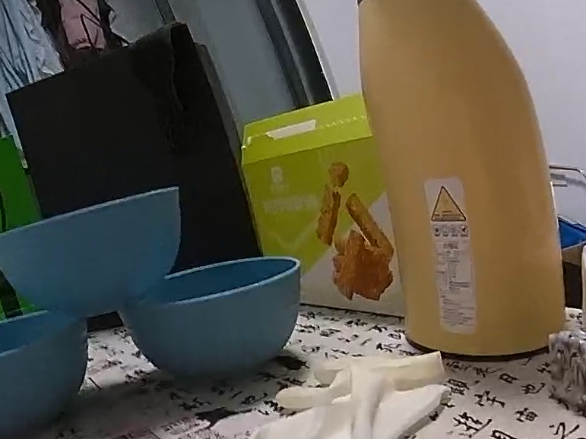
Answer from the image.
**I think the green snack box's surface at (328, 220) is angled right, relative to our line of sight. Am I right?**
Nope.

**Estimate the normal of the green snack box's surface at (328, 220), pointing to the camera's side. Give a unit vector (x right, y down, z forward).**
x=-0.73, y=0.18, z=-0.66

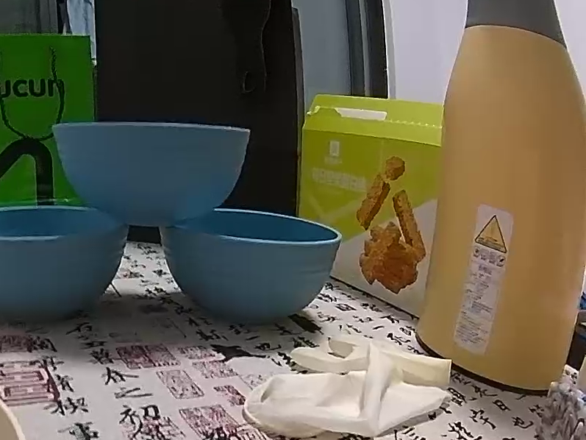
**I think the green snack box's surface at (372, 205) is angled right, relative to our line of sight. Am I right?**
Nope.

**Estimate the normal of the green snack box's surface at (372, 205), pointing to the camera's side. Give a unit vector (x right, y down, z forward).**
x=-0.77, y=-0.02, z=-0.64

